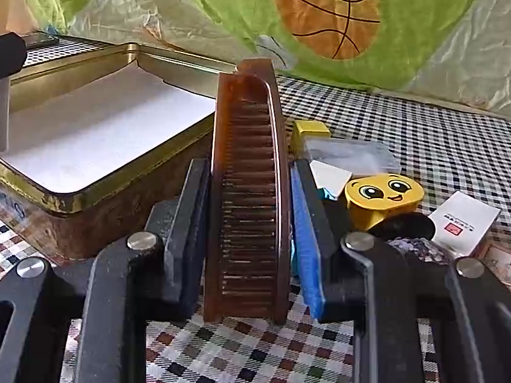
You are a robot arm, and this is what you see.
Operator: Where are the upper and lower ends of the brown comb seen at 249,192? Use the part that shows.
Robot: 247,58 and 251,323
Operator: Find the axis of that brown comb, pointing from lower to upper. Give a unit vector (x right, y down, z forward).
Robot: (-0.02, -0.92, 0.39)
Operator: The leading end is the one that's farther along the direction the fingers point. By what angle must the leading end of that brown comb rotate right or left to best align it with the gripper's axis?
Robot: Turn it 1 degree right
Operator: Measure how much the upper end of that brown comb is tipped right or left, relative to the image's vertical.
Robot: 1 degree left
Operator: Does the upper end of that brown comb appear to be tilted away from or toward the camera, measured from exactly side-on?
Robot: Away from the camera
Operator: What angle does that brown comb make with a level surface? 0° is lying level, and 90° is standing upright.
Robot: 32 degrees
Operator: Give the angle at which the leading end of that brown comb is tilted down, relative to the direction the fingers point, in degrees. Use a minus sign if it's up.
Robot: -34
